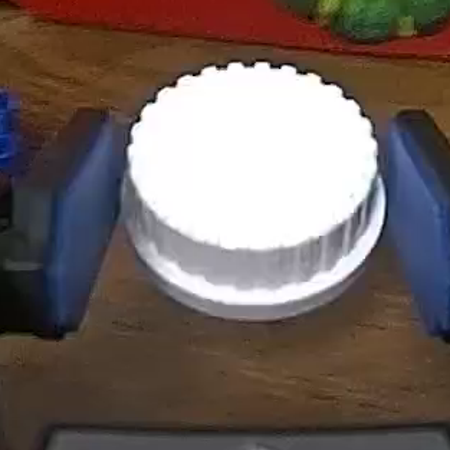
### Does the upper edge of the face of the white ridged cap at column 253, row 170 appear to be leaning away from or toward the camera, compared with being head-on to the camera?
away from the camera

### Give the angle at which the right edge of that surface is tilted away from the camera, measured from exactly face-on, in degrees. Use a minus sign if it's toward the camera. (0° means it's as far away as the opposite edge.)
1

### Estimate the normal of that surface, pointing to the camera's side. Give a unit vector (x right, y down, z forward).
[0.00, -0.56, -0.83]

